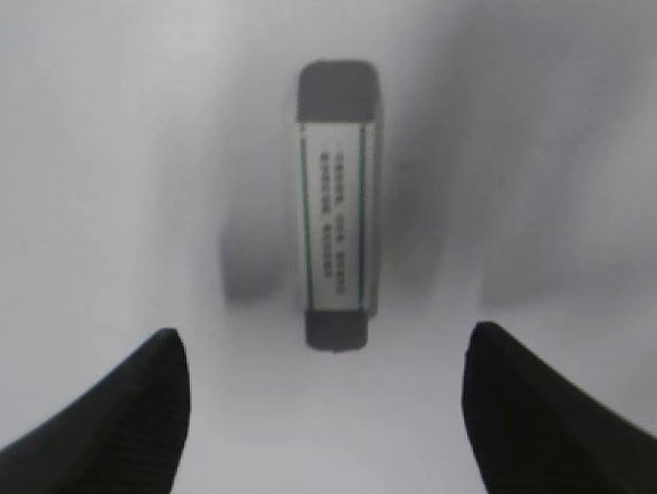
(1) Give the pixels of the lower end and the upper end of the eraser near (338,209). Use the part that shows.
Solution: (337,351) and (339,61)
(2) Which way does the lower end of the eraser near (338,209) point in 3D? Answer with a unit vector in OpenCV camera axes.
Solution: [0.00, 0.88, 0.47]
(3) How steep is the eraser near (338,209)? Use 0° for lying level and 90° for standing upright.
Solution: 3°.
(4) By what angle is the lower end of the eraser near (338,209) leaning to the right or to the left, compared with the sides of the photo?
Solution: 0°.
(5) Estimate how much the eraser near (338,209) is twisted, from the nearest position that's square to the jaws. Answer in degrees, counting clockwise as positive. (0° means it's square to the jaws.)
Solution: 0
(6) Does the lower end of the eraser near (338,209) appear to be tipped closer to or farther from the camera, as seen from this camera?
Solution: Farther from the camera.
